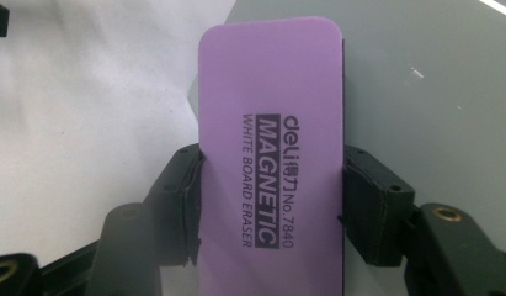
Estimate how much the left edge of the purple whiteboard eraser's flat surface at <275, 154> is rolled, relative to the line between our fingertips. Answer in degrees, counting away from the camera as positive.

11

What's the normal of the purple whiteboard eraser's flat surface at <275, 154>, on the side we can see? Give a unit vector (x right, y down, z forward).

x=-0.16, y=-0.02, z=-0.99

